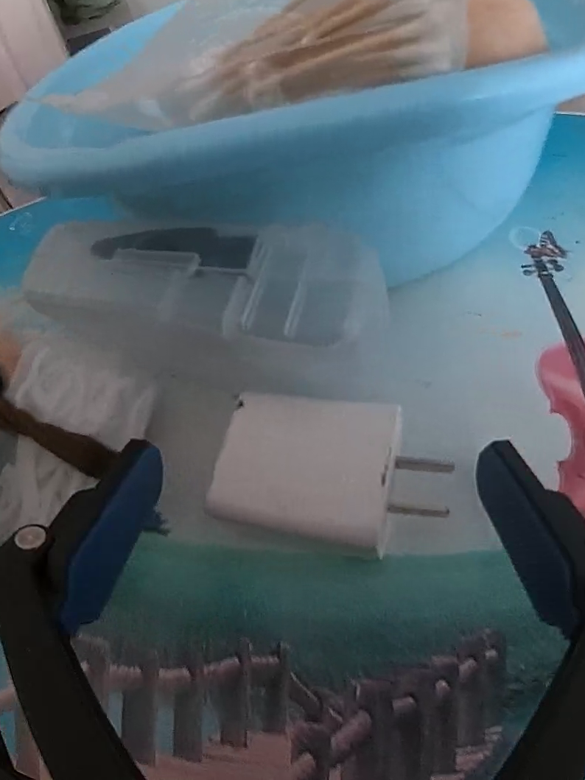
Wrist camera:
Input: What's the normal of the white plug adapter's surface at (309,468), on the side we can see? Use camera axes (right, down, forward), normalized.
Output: (-0.27, -0.41, -0.87)
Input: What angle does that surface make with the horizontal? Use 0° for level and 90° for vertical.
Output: 6°
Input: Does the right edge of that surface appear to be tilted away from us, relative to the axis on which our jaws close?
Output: no
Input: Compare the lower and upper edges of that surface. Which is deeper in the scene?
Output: upper
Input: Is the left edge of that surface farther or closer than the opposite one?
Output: farther
